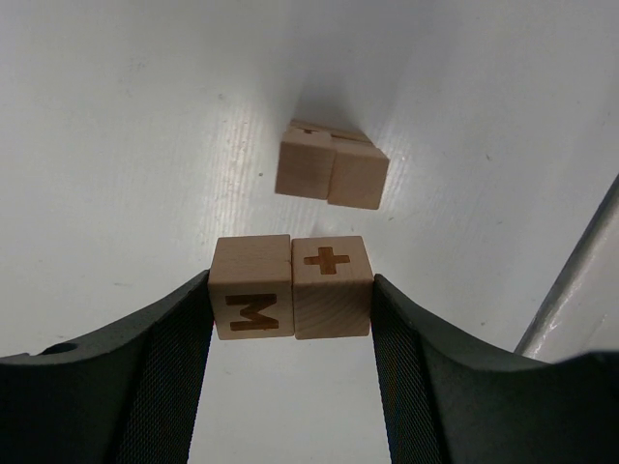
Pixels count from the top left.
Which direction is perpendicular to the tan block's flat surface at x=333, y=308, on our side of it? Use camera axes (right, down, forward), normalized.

(0.06, 0.50, -0.86)

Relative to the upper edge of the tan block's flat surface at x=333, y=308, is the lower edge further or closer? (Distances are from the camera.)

Further.

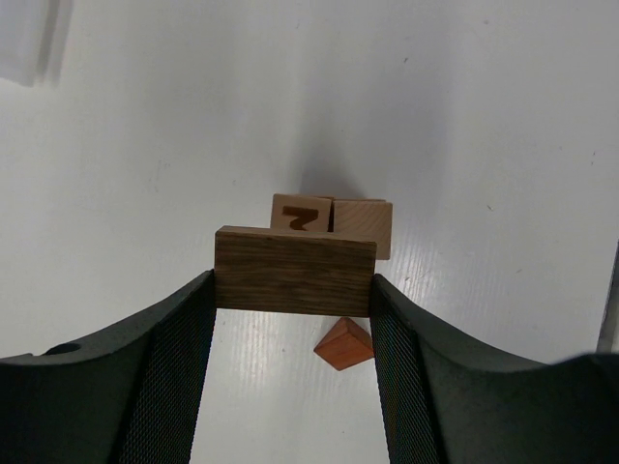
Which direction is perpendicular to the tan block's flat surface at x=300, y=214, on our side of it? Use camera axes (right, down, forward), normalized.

(0.00, -0.03, -1.00)

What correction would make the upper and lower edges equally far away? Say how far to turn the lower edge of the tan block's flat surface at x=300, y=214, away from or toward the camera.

Turn it 4° away from the camera.

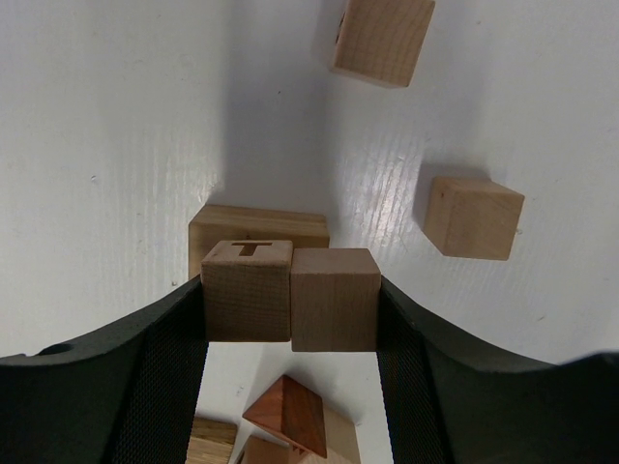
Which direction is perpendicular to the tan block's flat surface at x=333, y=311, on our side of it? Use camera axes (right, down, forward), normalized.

(0.00, 0.24, -0.97)

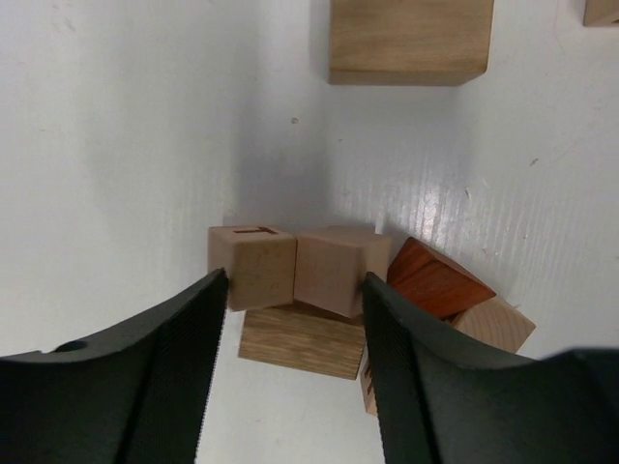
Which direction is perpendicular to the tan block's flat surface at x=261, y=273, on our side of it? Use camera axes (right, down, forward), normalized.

(0.47, 0.23, -0.85)

